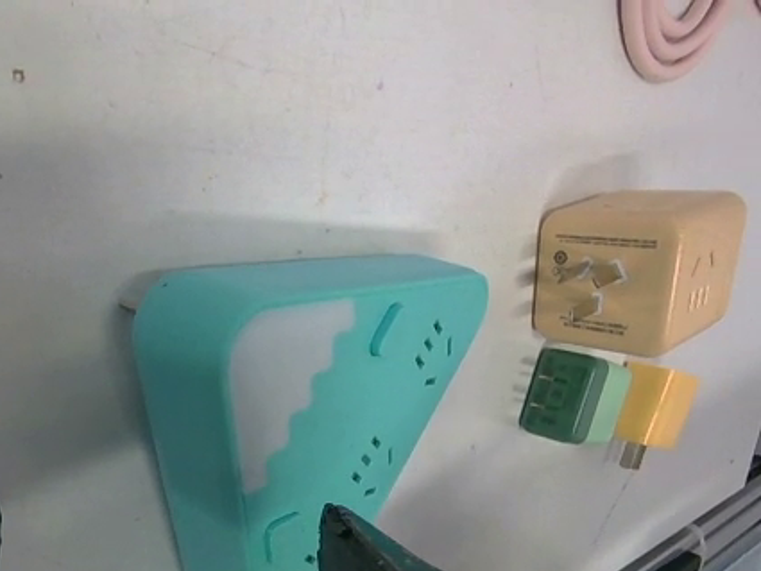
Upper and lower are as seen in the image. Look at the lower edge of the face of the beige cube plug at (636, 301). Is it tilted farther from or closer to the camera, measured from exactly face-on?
Farther.
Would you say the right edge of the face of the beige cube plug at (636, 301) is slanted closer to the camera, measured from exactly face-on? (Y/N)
Y
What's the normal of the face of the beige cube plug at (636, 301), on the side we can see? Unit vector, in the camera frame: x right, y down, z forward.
[-0.63, 0.20, -0.75]
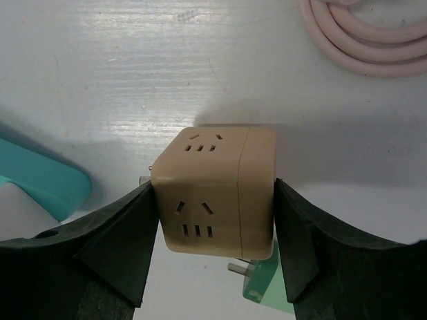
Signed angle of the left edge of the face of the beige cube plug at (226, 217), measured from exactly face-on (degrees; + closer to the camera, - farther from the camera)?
-11
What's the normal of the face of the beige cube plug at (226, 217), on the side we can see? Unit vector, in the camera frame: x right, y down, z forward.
[-0.19, 0.44, -0.88]
